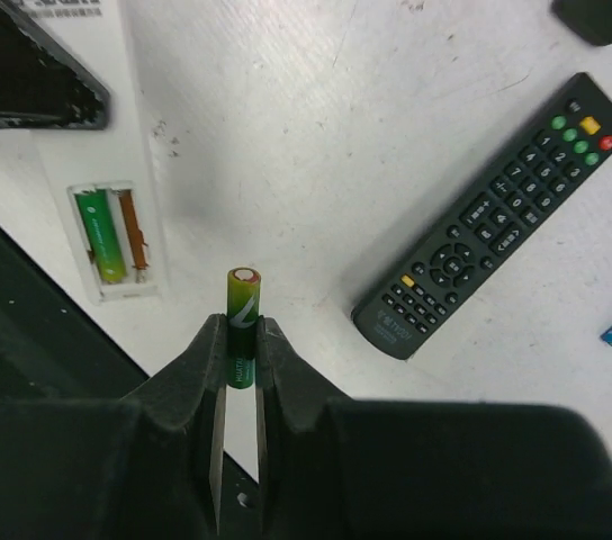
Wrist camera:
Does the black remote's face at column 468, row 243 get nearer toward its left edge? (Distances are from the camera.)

yes

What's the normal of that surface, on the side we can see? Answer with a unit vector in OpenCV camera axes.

x=0.14, y=0.28, z=-0.95

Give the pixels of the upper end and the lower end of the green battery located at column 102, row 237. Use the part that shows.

column 88, row 190 and column 116, row 282

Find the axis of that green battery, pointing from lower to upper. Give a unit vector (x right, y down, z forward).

x=0.07, y=-0.73, z=-0.68

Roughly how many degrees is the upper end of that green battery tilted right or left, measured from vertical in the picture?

left by 17 degrees

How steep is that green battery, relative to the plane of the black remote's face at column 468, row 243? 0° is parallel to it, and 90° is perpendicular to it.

27 degrees

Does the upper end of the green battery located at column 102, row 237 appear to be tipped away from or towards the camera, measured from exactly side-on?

towards the camera

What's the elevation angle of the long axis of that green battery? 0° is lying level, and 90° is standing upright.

23 degrees

